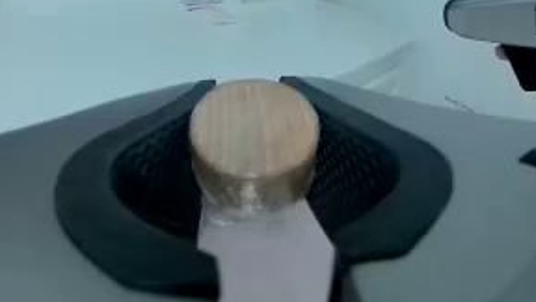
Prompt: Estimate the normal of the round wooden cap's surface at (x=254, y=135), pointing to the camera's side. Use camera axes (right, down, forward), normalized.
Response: (0.07, -0.25, -0.97)

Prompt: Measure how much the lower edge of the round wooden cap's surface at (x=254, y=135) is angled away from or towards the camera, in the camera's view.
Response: 17 degrees towards

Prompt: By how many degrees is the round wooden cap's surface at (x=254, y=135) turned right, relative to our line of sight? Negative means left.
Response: 2

